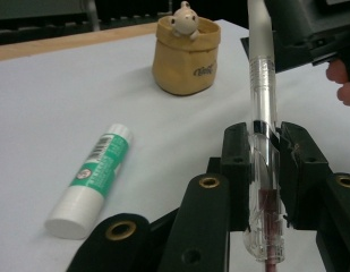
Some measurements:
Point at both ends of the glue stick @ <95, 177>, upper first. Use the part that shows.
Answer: <123, 126> and <62, 237>
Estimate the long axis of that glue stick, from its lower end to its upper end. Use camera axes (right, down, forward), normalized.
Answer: [0.19, -0.66, 0.72]
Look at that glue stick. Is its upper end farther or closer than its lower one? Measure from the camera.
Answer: farther
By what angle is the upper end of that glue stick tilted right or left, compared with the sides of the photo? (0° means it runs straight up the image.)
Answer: 29° right
